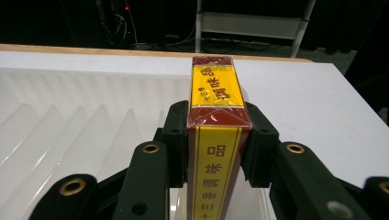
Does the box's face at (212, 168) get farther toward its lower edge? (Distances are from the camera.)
yes
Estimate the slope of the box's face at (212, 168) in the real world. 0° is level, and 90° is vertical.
81 degrees
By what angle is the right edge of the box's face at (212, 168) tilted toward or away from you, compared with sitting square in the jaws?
away from me by 1 degree
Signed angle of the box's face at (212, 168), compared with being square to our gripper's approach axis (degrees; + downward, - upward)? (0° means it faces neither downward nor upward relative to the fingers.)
16
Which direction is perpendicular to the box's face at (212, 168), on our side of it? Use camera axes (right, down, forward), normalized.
[0.02, 0.55, -0.83]
